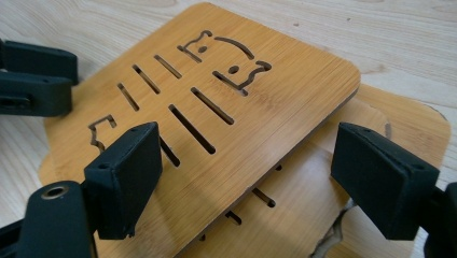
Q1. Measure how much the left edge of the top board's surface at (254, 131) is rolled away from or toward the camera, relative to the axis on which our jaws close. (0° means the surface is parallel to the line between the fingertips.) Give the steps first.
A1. Normal (right, down, forward): [-0.25, -0.54, -0.80]
Line between the fingertips: [1.00, 0.01, 0.01]
Result: away from the camera by 15°

